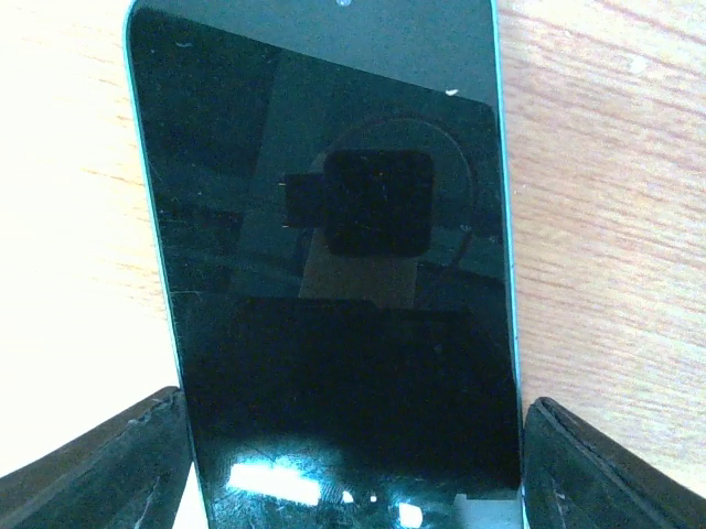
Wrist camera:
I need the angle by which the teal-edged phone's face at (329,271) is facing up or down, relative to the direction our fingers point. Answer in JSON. {"direction": "up", "degrees": 21}
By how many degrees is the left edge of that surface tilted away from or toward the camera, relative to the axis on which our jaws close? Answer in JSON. {"direction": "toward", "degrees": 1}
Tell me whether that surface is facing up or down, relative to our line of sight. down
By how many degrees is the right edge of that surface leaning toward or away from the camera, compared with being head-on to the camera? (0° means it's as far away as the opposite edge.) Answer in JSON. {"direction": "toward", "degrees": 3}
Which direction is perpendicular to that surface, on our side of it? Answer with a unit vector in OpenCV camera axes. (0.00, 0.13, -0.99)
